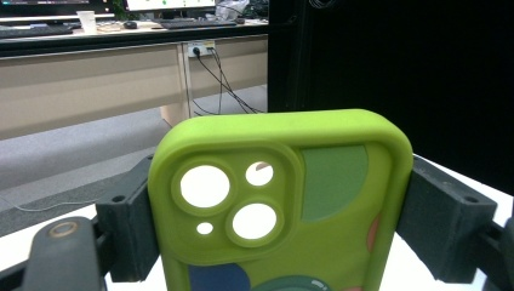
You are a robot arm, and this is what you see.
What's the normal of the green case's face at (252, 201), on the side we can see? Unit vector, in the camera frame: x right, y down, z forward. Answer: [0.14, 0.37, -0.92]
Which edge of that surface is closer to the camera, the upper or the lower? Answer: upper
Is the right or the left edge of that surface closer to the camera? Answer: left
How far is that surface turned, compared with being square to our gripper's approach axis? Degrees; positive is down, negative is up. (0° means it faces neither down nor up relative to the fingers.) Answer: 4
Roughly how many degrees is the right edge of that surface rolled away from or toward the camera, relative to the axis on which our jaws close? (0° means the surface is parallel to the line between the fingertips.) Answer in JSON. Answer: {"direction": "away", "degrees": 8}
